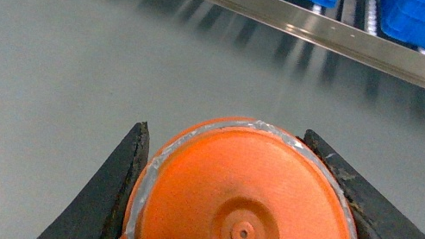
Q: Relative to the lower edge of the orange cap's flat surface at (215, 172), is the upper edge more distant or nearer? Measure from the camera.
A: more distant
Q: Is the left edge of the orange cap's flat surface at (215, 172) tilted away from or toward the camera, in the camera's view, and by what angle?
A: toward by 4°
